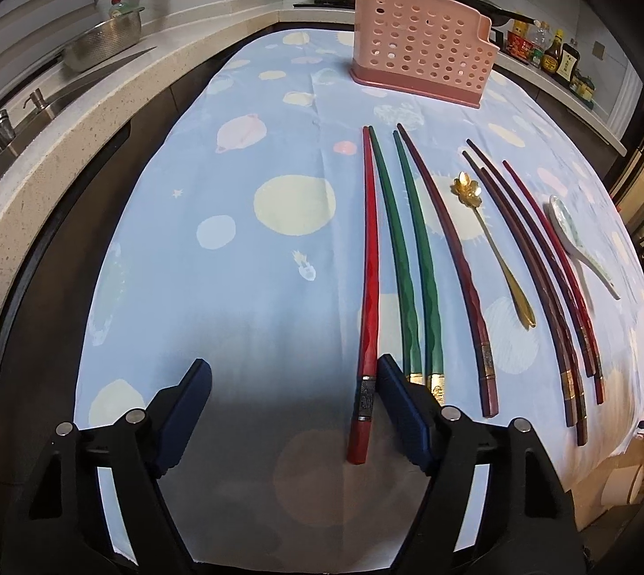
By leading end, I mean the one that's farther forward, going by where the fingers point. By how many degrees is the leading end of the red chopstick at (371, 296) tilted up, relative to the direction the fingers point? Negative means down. 49
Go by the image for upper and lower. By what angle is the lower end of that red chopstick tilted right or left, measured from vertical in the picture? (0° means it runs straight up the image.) Left by 2°
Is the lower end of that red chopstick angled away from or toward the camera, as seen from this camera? Toward
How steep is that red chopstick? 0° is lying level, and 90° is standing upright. 1°
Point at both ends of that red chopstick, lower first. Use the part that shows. (355, 464) and (365, 126)
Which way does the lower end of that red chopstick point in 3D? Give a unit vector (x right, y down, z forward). [-0.10, 0.89, -0.45]
